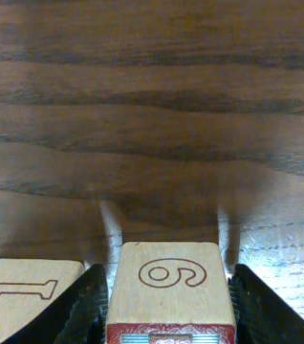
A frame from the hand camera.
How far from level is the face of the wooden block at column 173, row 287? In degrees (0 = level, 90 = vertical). 90 degrees
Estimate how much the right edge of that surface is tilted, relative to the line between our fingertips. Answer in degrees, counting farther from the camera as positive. 0
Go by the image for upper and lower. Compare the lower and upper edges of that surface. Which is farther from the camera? Upper
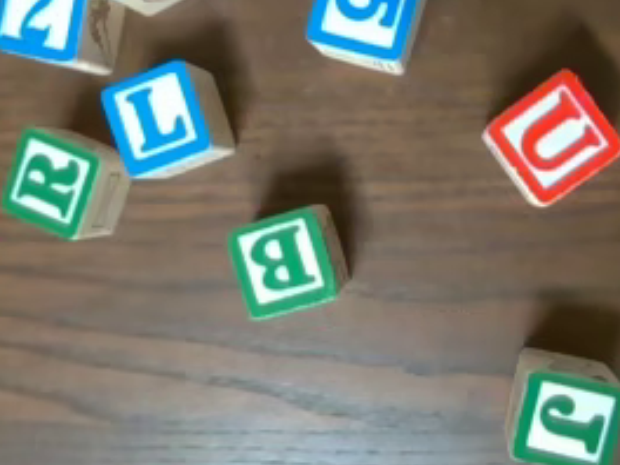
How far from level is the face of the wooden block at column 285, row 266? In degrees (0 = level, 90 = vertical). 1 degree
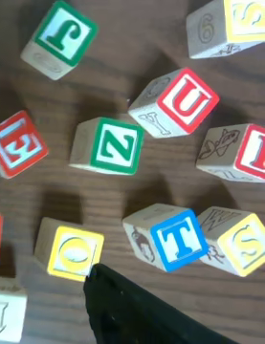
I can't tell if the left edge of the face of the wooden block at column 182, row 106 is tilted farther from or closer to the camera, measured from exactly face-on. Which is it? Closer
